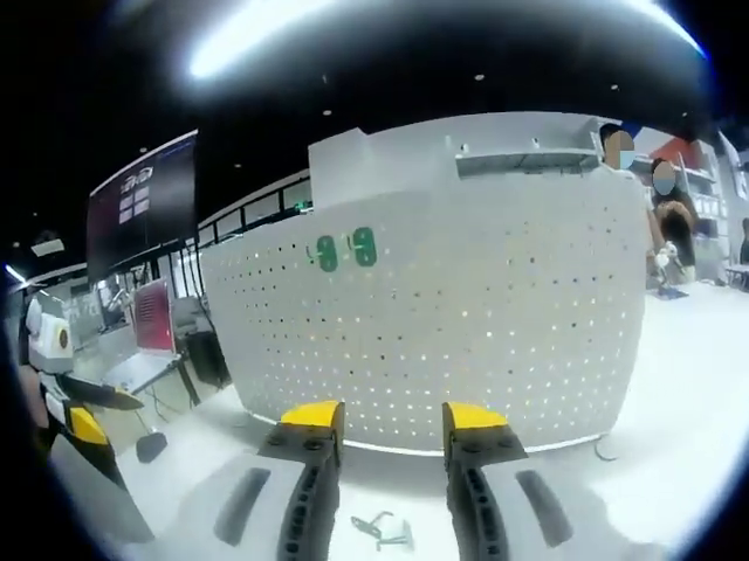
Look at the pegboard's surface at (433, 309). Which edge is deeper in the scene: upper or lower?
lower
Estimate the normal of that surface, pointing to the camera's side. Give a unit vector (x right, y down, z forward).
x=-0.35, y=0.17, z=-0.92
